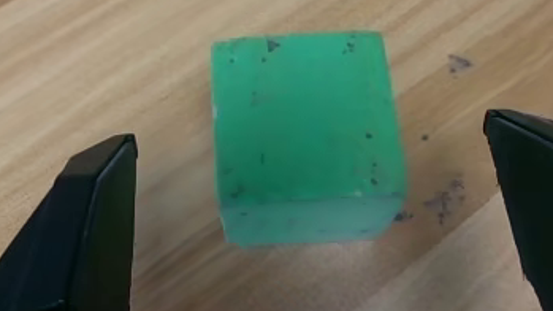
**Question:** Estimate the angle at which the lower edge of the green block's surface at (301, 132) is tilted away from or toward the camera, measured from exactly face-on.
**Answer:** 23° toward

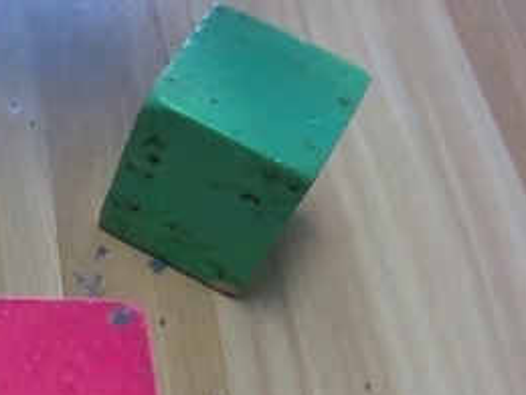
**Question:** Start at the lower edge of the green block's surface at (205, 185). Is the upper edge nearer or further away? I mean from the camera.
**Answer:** nearer

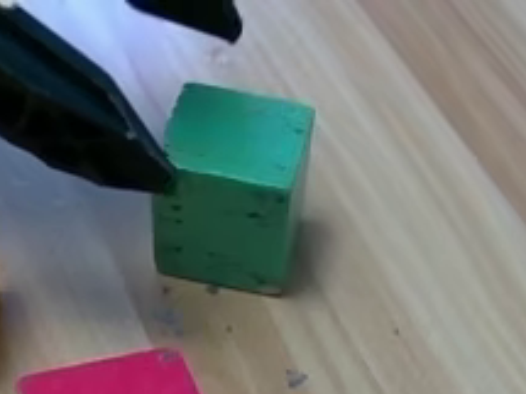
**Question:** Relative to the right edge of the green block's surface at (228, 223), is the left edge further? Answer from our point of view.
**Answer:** yes

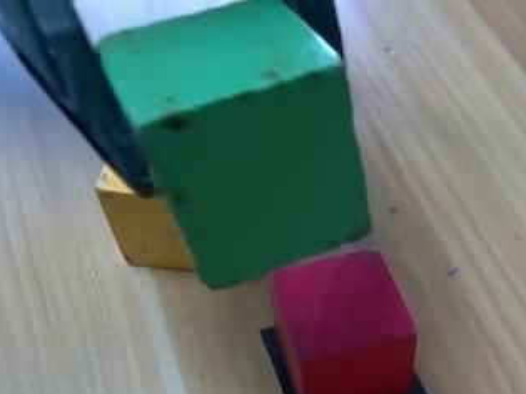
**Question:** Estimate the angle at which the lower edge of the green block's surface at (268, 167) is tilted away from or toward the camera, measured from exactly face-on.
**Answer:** 30° away

